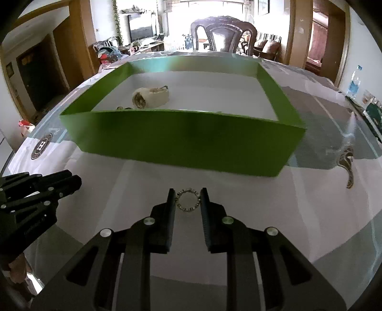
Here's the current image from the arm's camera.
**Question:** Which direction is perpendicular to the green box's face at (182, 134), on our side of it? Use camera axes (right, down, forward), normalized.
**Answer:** x=-0.20, y=0.77, z=-0.60

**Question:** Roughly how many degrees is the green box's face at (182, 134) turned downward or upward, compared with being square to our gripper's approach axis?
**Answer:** 37° downward

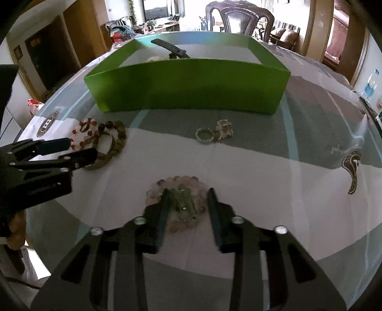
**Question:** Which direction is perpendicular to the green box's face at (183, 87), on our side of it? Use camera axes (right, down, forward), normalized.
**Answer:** x=-0.10, y=0.84, z=-0.54

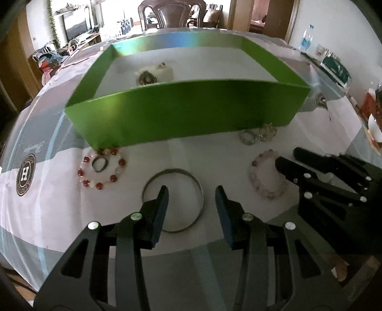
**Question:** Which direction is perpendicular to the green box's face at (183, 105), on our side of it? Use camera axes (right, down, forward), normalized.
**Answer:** x=0.20, y=0.86, z=-0.48

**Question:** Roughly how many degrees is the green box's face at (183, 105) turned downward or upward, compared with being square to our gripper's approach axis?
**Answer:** 44° downward

